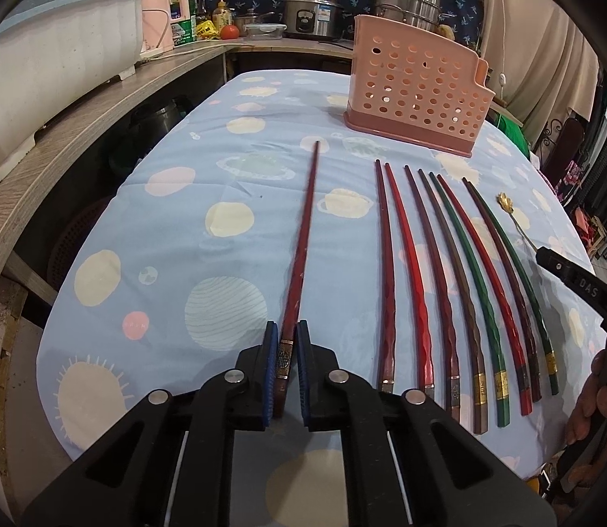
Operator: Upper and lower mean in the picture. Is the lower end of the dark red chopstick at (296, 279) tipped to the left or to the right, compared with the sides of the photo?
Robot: To the left.
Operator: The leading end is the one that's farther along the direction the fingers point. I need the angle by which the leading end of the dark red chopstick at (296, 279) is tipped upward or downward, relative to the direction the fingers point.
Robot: 41° upward.
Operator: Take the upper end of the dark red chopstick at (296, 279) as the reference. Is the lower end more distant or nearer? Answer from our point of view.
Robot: Nearer.
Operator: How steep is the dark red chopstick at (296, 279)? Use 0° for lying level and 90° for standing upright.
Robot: 1°.
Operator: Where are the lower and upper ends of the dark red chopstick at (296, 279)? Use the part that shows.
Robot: (274, 417) and (317, 141)
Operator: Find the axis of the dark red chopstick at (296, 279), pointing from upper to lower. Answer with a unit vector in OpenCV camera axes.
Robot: (-0.12, 0.82, -0.56)
